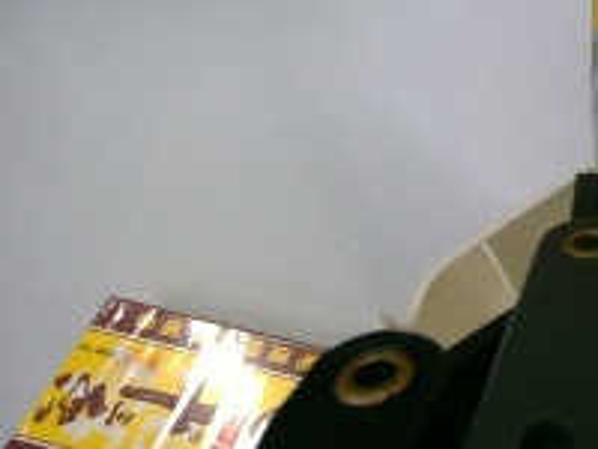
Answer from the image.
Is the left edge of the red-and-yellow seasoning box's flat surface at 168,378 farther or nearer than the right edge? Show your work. Normal (right, down, forward): (-0.39, -0.42, -0.82)
Result: farther
